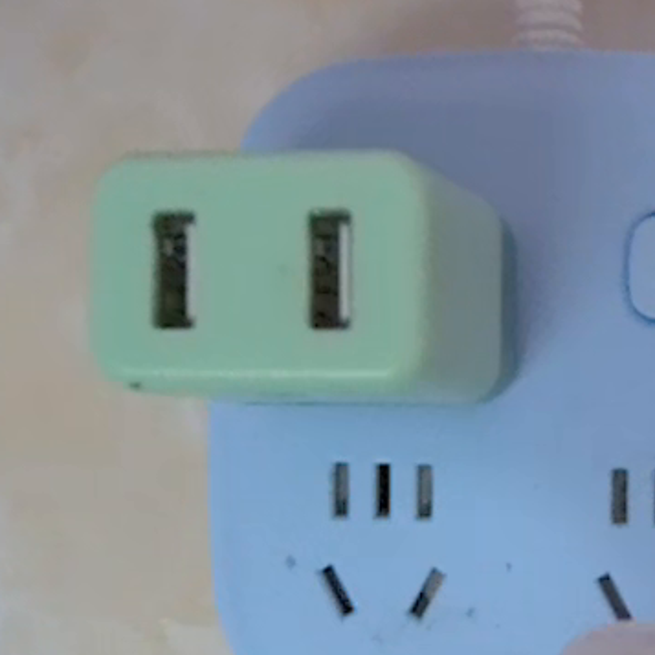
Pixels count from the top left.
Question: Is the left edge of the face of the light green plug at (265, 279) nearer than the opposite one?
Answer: No.

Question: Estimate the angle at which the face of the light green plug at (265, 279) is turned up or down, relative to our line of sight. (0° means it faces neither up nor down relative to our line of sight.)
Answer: Up by 6°.

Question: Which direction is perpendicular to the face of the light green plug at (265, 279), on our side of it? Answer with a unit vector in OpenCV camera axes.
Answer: x=-0.36, y=-0.07, z=-0.93

